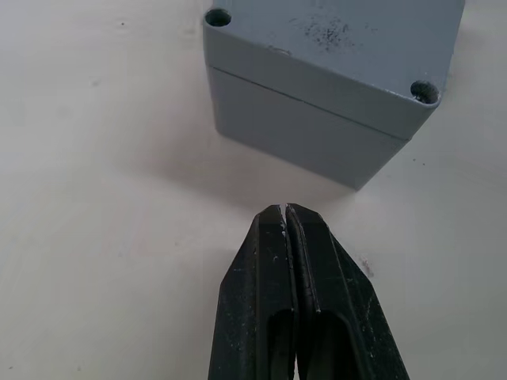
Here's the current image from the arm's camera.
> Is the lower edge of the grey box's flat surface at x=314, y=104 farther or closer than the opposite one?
farther
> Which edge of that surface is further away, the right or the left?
left
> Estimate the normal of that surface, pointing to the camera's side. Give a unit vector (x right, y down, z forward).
(-0.36, 0.84, -0.41)
